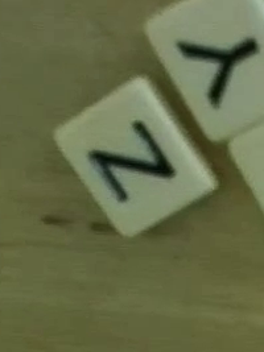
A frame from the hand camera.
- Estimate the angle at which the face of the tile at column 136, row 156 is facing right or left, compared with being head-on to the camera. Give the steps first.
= Normal (right, down, forward): (-0.47, 0.20, -0.86)
Result: 28° left
